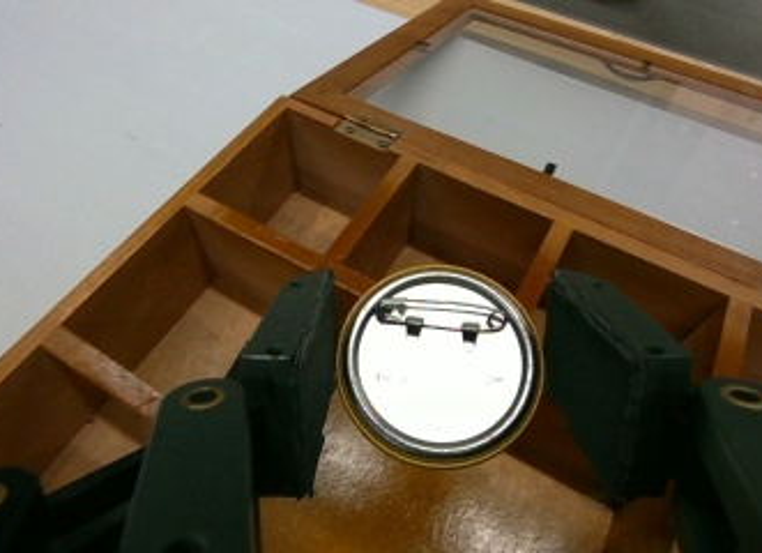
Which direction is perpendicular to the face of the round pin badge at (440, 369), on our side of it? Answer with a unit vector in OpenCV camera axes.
x=-0.05, y=-0.43, z=-0.90

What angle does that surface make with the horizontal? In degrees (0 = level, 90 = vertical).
7°

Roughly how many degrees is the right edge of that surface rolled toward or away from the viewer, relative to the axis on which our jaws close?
2° toward

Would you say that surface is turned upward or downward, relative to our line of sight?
up

